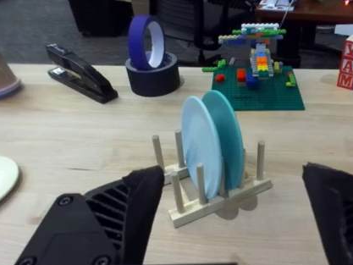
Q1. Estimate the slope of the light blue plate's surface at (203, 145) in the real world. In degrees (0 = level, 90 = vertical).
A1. 81°

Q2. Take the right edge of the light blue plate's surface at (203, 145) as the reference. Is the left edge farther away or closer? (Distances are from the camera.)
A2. Farther away

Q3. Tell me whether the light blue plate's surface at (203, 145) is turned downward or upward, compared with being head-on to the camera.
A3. Downward

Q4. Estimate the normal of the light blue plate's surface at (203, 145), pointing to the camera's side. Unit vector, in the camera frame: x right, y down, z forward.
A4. (-0.96, 0.15, -0.25)

